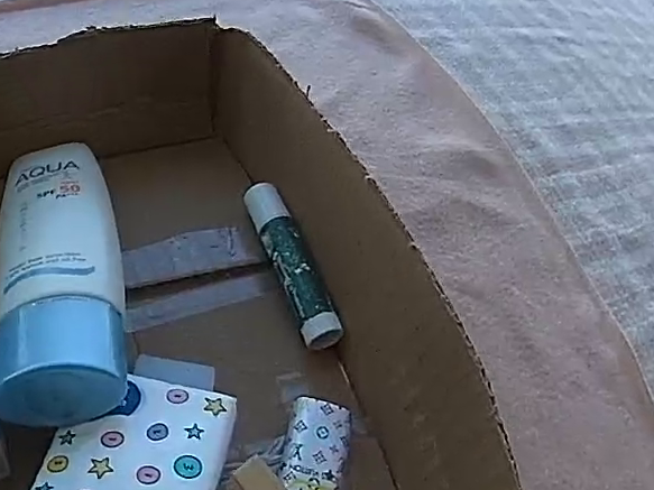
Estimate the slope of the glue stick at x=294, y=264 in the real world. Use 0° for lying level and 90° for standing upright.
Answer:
4 degrees
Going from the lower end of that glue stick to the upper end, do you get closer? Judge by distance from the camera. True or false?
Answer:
False
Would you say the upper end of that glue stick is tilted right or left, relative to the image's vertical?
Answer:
Left
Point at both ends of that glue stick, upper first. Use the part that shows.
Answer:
x=253, y=184 and x=330, y=347
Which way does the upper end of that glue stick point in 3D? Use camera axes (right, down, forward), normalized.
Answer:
x=-0.42, y=-0.77, z=0.48
